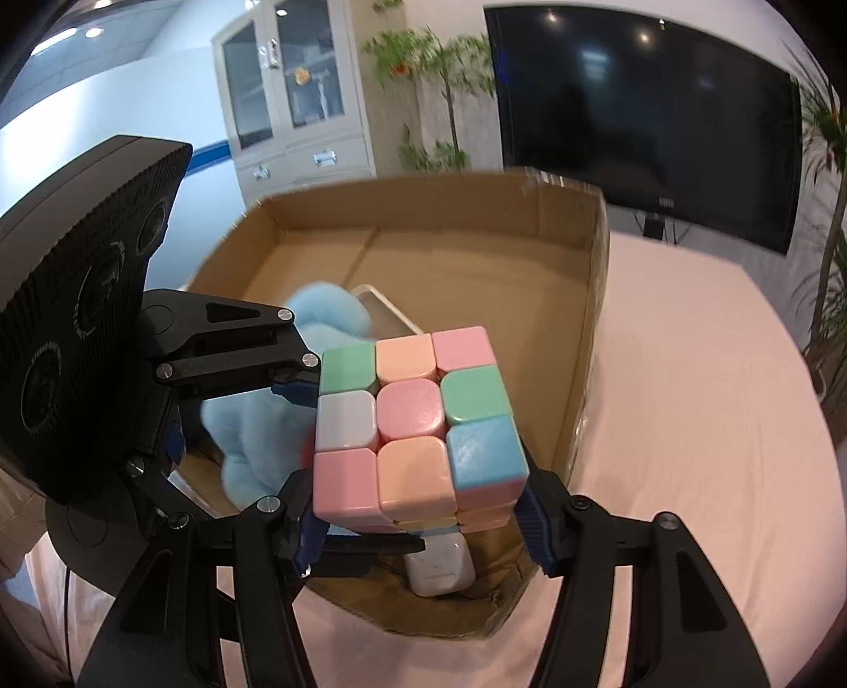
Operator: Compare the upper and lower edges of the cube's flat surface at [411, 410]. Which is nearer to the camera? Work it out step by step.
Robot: Normal (right, down, forward): (-0.12, -0.65, -0.75)
Result: Lower.
